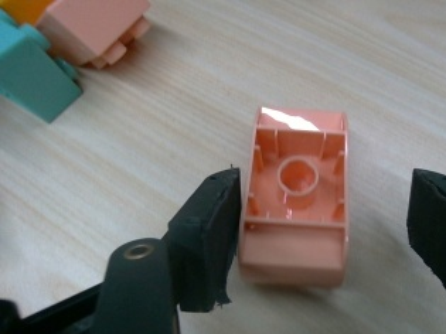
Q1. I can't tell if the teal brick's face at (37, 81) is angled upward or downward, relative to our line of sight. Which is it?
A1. down

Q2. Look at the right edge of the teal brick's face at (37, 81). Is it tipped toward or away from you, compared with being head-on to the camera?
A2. away

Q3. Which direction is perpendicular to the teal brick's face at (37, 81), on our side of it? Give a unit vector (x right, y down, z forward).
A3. (0.79, 0.47, -0.39)

